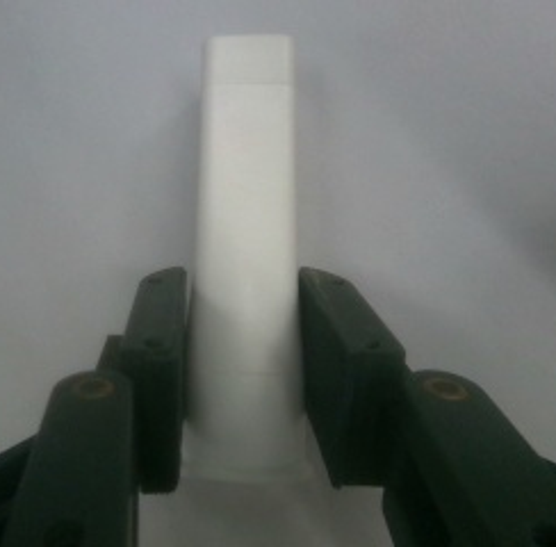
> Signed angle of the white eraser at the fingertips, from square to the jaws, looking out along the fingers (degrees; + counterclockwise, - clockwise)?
-2
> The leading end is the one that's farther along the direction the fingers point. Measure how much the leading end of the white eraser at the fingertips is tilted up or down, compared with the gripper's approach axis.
Up by 58°.
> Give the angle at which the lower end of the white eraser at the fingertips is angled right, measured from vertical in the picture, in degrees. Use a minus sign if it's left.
-1
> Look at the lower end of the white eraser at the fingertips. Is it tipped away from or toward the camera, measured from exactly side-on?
Toward.
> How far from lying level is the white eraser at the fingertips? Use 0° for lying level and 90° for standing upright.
5°.
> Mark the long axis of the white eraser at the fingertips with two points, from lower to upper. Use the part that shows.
(241, 480) and (247, 36)
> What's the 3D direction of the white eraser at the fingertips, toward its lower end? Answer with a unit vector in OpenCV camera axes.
(0.00, 0.97, -0.25)
